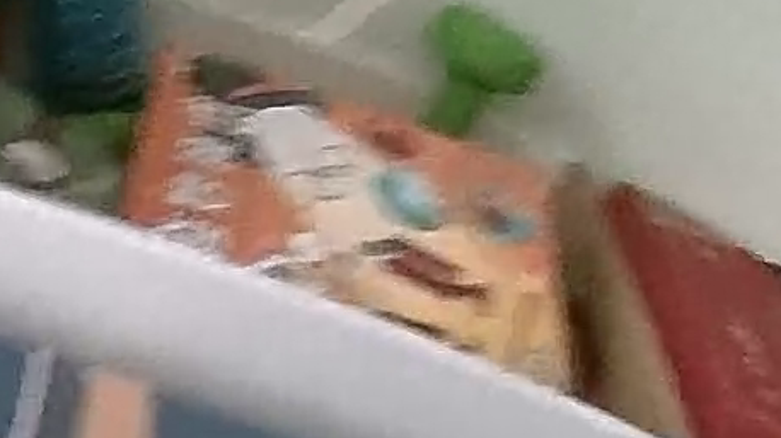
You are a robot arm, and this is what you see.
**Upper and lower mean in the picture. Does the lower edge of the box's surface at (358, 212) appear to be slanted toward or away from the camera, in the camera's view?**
Toward

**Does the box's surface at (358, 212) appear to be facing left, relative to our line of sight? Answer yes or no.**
No

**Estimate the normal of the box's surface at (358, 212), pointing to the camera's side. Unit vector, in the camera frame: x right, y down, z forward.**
(0.41, -0.62, -0.67)

